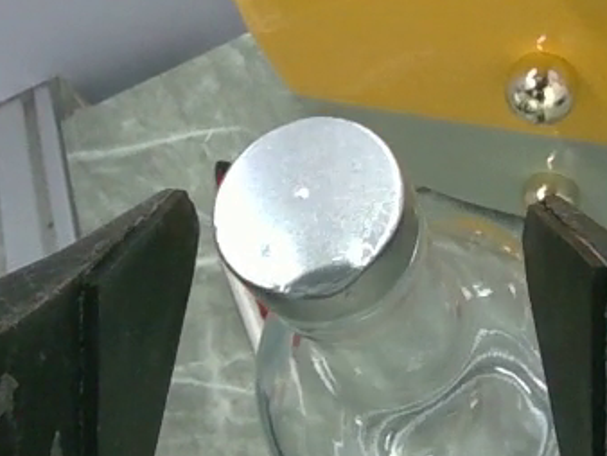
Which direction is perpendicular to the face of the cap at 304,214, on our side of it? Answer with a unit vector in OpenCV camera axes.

x=-0.30, y=-0.37, z=-0.88

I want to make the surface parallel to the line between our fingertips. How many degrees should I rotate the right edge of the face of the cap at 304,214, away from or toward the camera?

Turn it away from the camera by 12 deg.

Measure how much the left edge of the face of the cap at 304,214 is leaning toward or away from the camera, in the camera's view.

Away by 19 deg.

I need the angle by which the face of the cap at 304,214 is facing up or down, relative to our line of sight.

Up by 24 deg.

